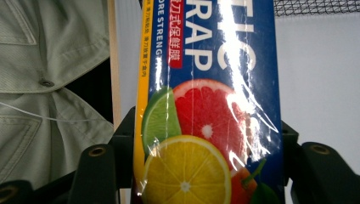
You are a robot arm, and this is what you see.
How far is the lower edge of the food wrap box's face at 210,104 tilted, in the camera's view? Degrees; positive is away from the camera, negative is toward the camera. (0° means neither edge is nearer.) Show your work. Normal (right, down, forward): (-0.01, -0.14, -0.99)
Result: -7
